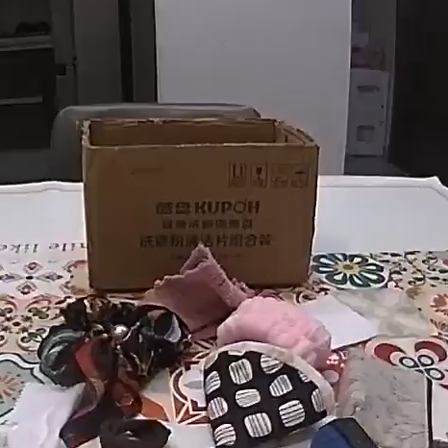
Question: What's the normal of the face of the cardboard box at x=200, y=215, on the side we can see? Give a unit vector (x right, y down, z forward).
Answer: x=0.18, y=0.36, z=-0.91

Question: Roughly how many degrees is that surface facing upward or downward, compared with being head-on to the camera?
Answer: down by 21 degrees

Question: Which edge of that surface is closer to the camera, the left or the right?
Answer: left

